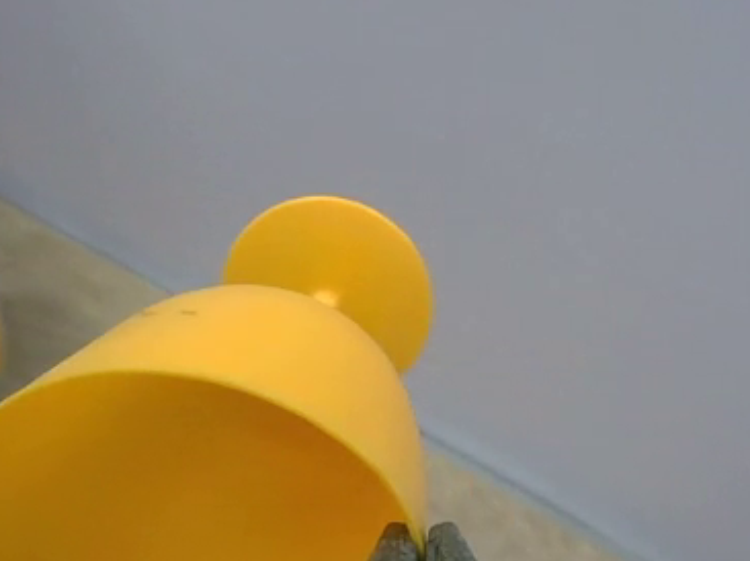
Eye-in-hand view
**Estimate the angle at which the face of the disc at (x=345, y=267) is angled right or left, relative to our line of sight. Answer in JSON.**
{"direction": "right", "degrees": 4}

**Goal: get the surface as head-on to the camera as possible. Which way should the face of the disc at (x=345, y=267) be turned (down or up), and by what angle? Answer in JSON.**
{"turn": "up", "degrees": 10}

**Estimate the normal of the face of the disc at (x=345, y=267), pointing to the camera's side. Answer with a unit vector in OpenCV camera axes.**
(0.09, 0.19, -0.98)

